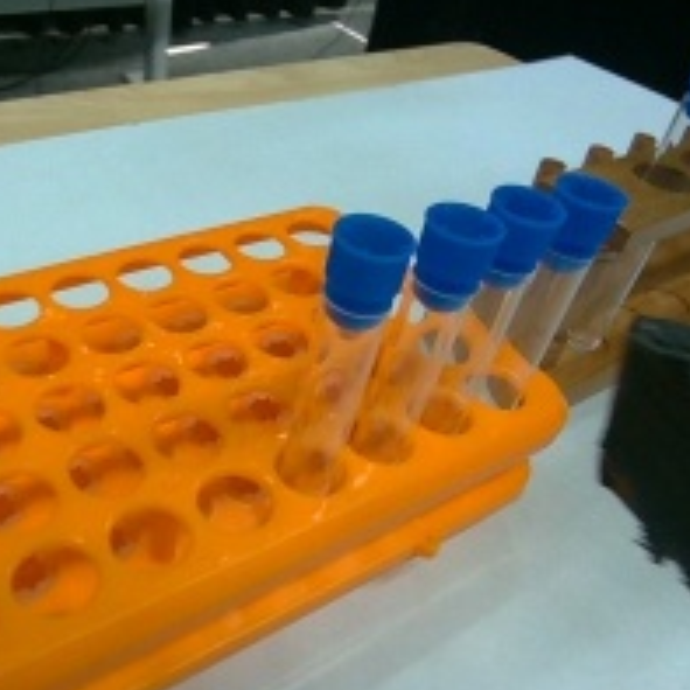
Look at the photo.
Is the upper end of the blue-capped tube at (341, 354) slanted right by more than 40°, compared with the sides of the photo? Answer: Nope.
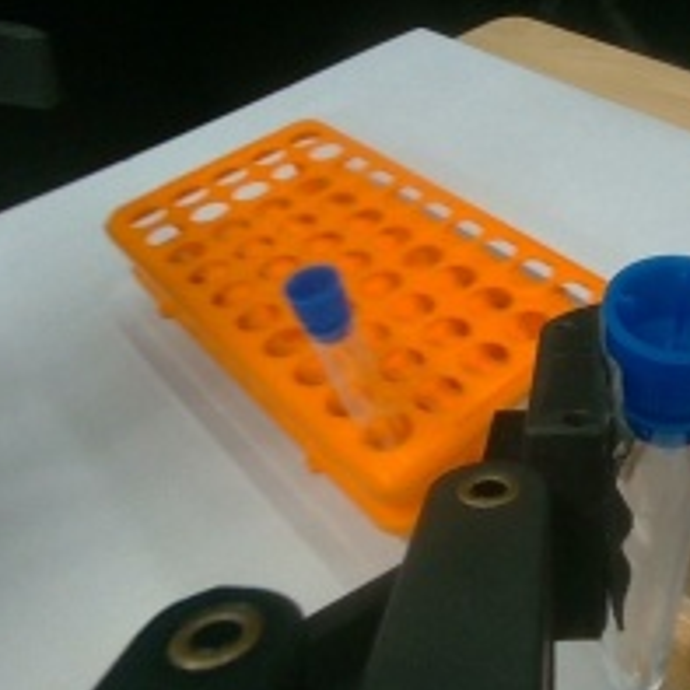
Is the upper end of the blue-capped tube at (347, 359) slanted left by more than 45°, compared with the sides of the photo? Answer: Nope.
